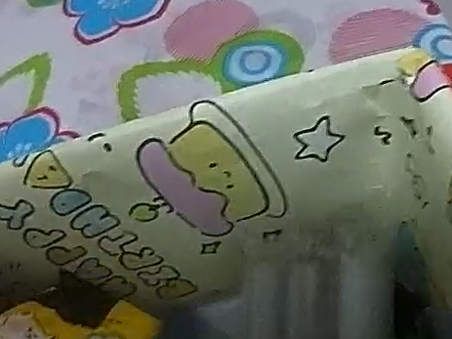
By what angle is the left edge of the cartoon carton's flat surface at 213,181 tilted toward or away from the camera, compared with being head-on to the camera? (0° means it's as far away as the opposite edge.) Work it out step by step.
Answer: Normal (right, down, forward): x=0.12, y=0.64, z=-0.76
Result: Toward the camera by 8 deg.
